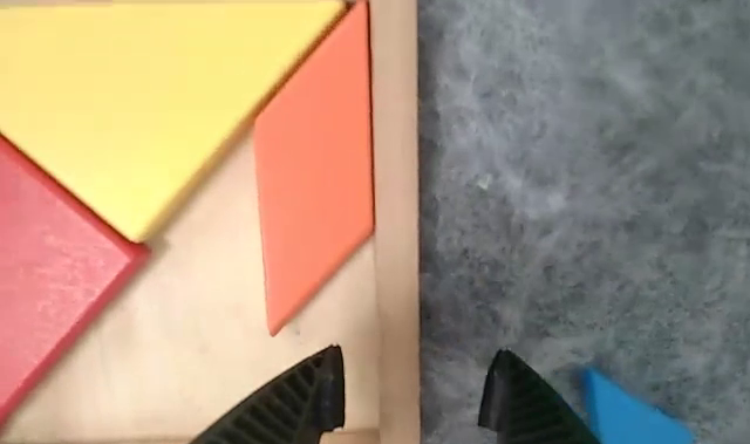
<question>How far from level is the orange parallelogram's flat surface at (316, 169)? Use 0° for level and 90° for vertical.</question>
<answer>3 degrees</answer>
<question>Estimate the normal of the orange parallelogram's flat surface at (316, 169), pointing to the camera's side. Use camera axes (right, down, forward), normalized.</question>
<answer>[-0.01, 0.11, -0.99]</answer>
